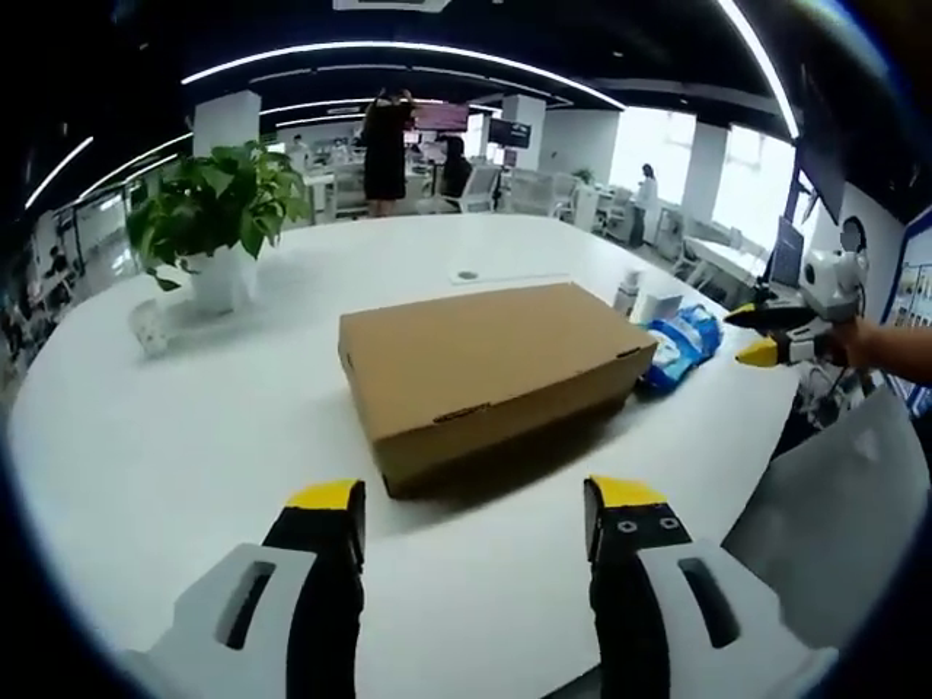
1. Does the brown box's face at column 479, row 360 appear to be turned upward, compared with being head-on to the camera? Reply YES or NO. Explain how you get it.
Normal (right, down, forward): (0.07, -0.80, -0.60)
Result: YES
